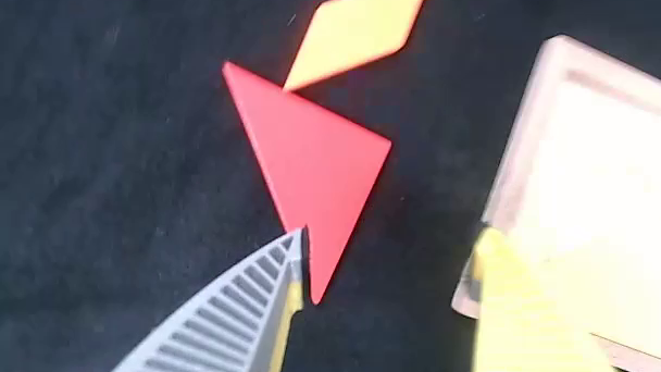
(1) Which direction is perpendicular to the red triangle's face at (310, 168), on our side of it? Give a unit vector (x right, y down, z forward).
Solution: x=0.13, y=0.04, z=-0.99
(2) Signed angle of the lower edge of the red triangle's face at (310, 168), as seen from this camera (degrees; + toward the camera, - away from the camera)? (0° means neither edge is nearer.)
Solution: 0
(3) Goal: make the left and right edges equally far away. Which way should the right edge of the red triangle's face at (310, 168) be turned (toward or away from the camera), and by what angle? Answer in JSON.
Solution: {"turn": "toward", "degrees": 5}
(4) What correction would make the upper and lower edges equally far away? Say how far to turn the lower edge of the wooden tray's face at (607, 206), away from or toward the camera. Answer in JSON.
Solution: {"turn": "toward", "degrees": 7}
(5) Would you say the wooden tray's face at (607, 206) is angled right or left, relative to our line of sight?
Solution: right
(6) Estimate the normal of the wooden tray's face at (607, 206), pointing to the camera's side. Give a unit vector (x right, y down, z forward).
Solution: x=0.14, y=0.07, z=-0.99
